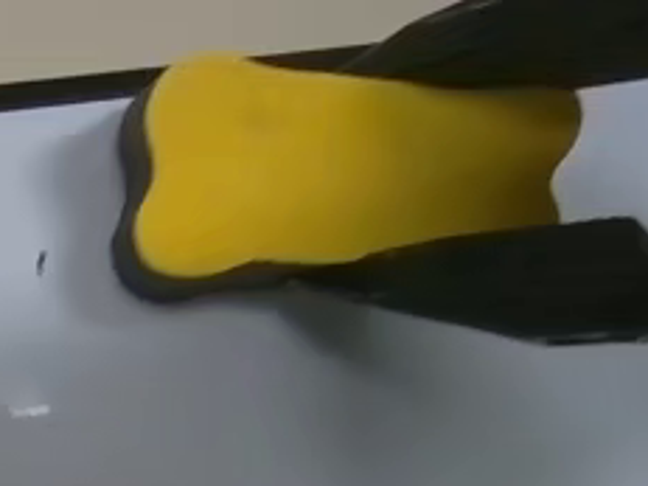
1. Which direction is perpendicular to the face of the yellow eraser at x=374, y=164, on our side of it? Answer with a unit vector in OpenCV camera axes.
[0.49, -0.15, -0.86]
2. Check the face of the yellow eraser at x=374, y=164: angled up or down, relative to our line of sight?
up
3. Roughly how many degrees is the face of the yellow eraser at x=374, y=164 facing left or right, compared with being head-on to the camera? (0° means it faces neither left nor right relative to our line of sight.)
32° right
